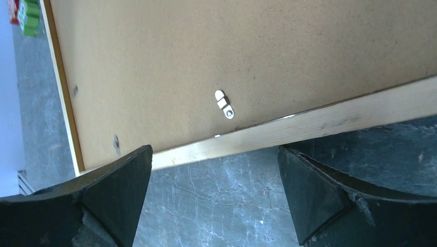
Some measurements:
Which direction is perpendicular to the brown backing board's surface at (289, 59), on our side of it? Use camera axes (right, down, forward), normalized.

x=-0.55, y=0.14, z=-0.82

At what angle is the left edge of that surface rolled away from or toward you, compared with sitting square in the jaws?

Away by 34°

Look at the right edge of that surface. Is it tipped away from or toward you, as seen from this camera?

Toward

